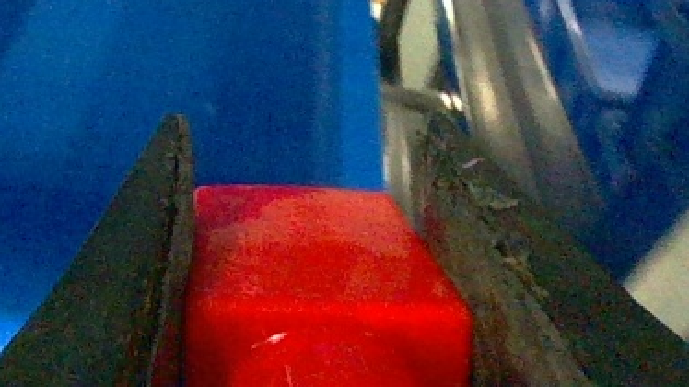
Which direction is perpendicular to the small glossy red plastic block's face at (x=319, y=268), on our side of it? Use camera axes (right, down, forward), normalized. x=0.06, y=-0.91, z=-0.41
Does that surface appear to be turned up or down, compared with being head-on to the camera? Up.
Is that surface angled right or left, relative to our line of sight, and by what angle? Right by 7 deg.
